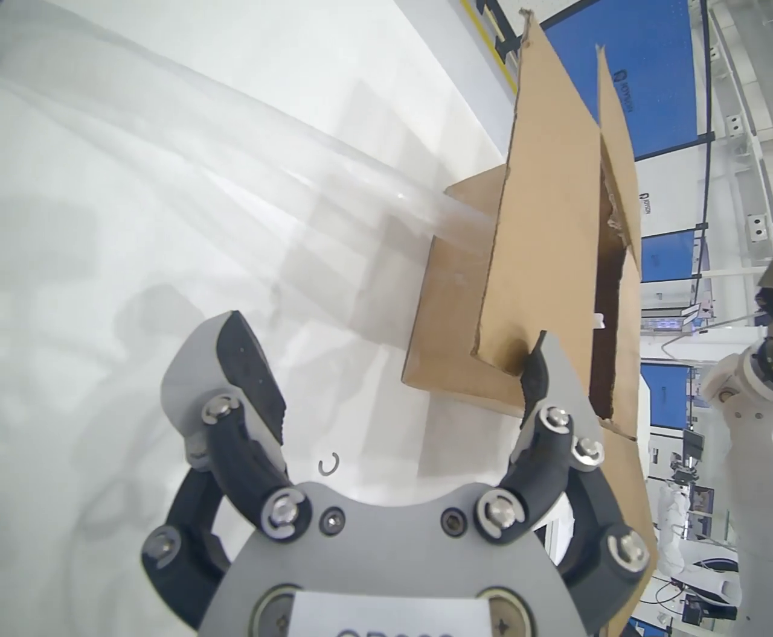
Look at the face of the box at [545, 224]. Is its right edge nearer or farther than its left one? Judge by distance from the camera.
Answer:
farther
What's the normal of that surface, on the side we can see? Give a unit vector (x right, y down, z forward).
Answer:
[0.59, -0.06, -0.81]
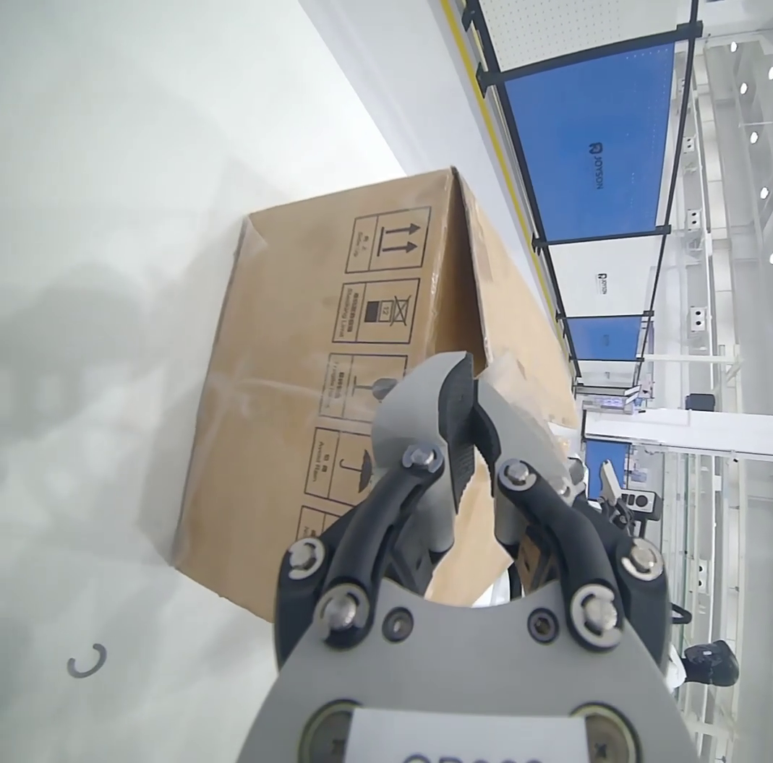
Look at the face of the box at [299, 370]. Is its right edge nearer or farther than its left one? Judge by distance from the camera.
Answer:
nearer
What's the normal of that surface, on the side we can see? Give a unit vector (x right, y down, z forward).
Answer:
[-0.58, -0.18, -0.79]
